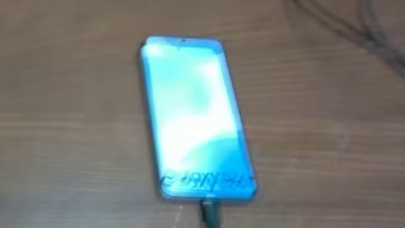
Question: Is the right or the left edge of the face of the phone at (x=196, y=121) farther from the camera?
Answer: right

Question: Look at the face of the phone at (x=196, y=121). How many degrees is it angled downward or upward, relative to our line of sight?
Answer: up by 35 degrees

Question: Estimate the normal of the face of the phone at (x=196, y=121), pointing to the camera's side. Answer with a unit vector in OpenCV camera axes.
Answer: [0.37, -0.54, -0.75]

